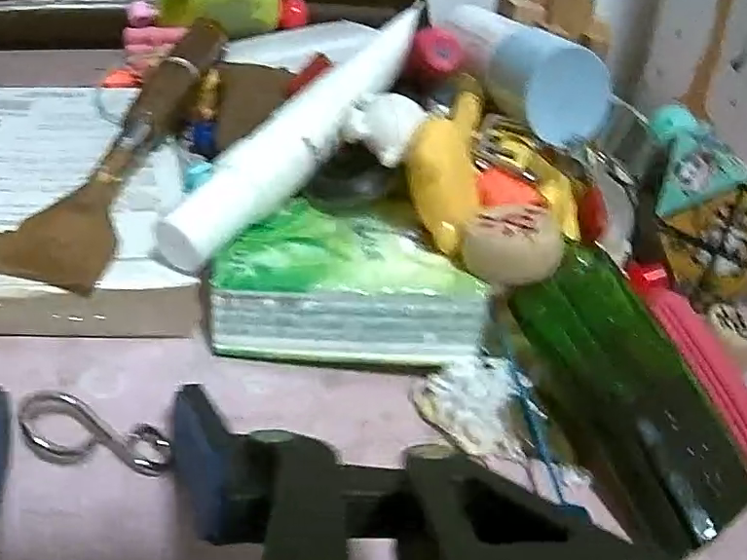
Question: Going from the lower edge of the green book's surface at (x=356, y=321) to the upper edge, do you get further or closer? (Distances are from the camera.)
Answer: Closer

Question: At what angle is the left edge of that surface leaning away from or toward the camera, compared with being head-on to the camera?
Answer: 5 degrees toward

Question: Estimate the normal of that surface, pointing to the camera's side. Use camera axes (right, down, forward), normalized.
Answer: [0.09, 0.45, -0.89]

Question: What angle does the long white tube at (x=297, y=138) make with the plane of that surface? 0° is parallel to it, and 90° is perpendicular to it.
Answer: 49 degrees

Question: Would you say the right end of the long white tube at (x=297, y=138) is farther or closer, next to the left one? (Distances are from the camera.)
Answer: Farther

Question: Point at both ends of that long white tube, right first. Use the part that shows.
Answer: (x=424, y=12) and (x=166, y=263)

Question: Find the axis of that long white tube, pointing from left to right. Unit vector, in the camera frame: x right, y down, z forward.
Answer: [0.51, -0.63, 0.58]

